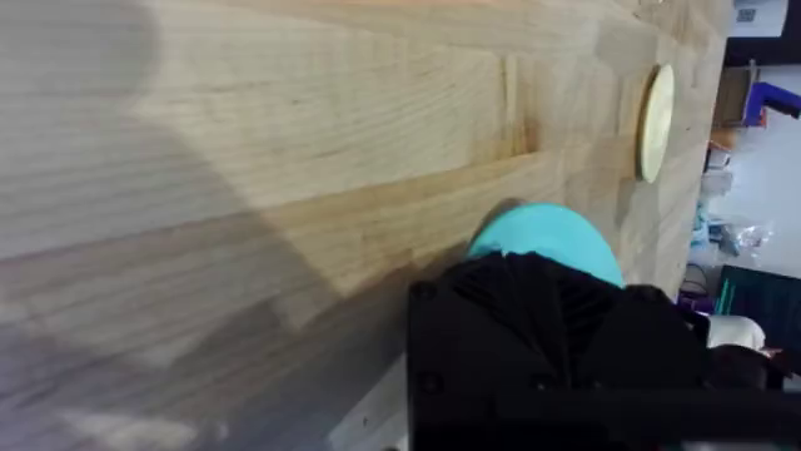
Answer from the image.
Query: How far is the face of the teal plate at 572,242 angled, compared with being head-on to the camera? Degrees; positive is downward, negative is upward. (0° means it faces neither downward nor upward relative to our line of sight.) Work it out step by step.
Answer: Normal (right, down, forward): x=0.43, y=0.02, z=-0.90
Result: 4
